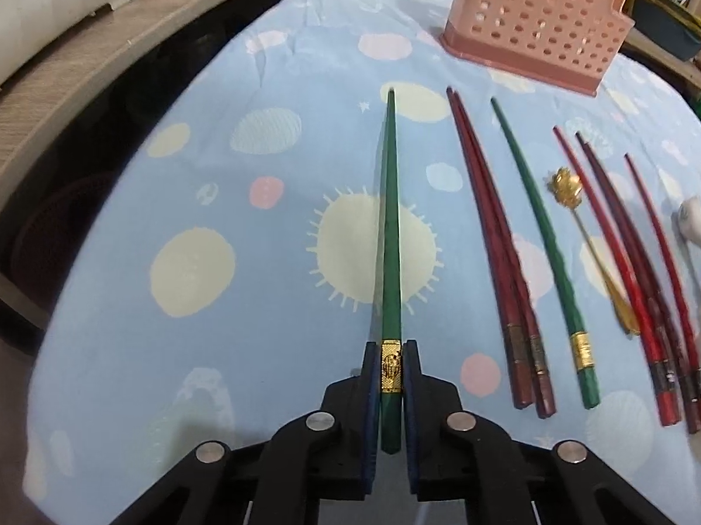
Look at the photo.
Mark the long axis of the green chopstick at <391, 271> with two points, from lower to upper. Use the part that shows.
<393, 454> and <389, 88>
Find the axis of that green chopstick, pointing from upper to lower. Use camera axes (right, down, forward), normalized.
x=-0.07, y=0.76, z=-0.65
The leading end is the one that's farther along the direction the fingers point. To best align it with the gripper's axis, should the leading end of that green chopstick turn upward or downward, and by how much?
Turn it 33 degrees down
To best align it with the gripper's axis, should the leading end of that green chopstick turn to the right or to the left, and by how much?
0 degrees
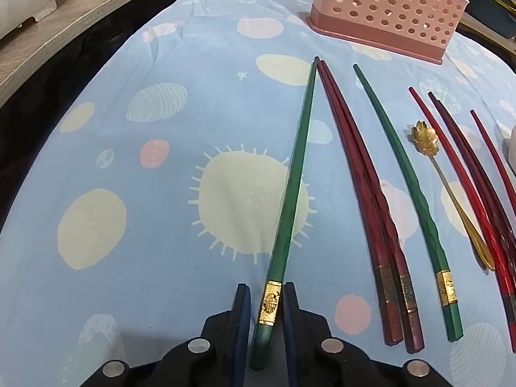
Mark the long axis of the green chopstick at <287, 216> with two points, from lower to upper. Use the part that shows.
<255, 371> and <314, 60>
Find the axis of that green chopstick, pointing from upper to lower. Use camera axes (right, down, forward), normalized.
x=-0.21, y=0.80, z=-0.56
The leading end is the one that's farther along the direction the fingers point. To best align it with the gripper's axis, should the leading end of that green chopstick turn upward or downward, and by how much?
Turn it 45 degrees down
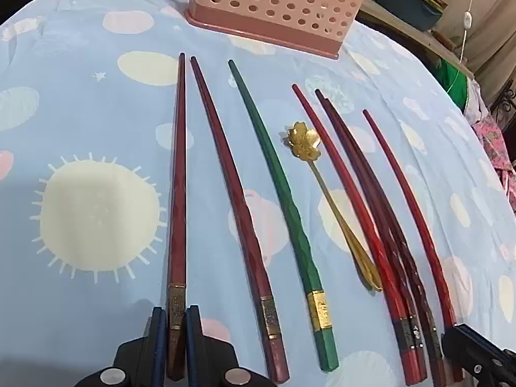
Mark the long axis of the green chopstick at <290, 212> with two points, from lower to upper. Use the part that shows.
<331, 371> and <229, 60>
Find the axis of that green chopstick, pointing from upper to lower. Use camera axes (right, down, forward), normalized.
x=0.24, y=0.81, z=-0.53
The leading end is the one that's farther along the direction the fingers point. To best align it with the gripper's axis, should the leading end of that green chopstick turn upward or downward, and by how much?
Turn it 46 degrees down
